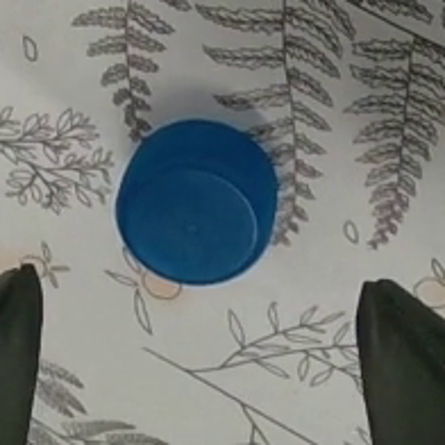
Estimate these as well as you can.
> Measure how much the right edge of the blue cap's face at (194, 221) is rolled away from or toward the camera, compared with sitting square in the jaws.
Toward by 7 deg
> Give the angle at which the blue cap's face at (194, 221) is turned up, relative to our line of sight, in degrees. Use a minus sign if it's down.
-27
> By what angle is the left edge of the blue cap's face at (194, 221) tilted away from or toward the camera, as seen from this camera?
Away by 9 deg
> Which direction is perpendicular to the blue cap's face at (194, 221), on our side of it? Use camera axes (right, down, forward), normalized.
[-0.11, 0.46, -0.88]
